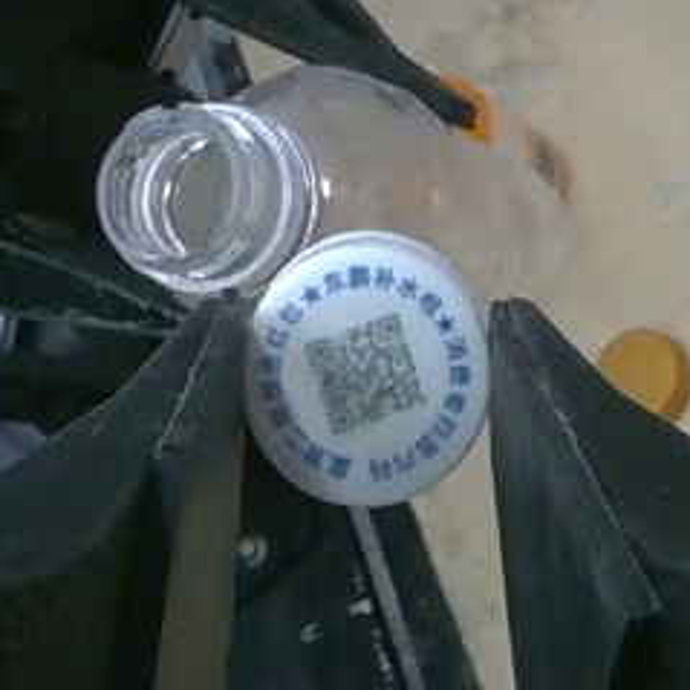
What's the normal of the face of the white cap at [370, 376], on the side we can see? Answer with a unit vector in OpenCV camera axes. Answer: x=-0.02, y=0.18, z=-0.98
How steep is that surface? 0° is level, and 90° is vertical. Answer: 52 degrees
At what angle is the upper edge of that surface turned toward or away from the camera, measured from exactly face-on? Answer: toward by 11 degrees
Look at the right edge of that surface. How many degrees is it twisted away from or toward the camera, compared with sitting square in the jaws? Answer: 0 degrees
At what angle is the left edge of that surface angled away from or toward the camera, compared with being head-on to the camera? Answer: 0 degrees
